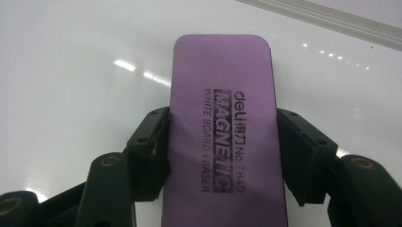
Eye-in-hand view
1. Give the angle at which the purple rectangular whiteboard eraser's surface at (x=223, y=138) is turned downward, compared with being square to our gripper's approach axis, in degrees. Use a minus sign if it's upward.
-33
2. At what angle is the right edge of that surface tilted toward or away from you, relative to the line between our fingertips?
Toward me by 3°
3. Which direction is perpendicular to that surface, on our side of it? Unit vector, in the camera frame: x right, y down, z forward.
x=-0.04, y=-0.25, z=-0.97
